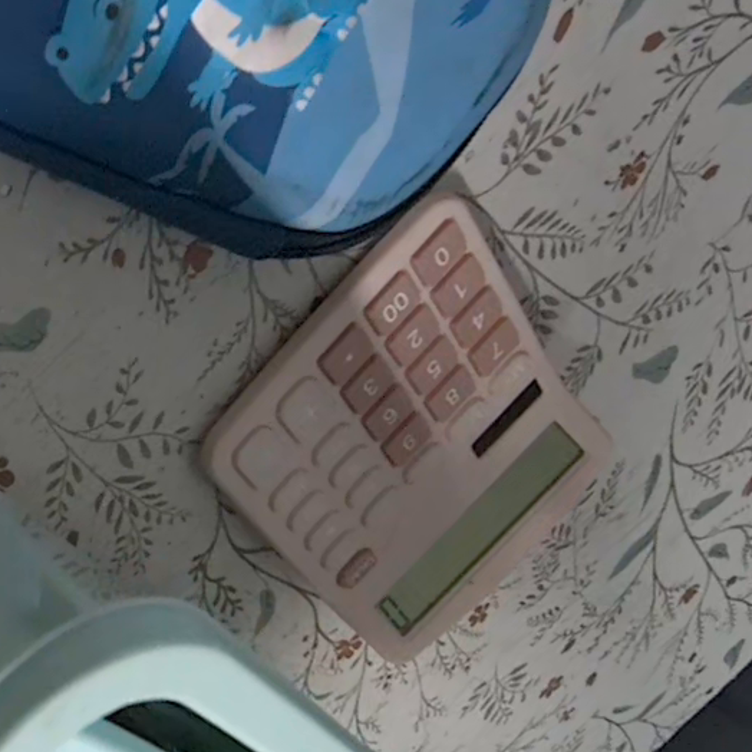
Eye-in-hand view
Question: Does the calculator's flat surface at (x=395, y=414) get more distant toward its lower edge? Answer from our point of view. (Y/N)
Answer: Y

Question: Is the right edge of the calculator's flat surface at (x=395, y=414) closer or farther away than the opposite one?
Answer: Farther away.

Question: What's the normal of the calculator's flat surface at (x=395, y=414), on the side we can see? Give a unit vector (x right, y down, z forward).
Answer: x=0.64, y=0.36, z=-0.68

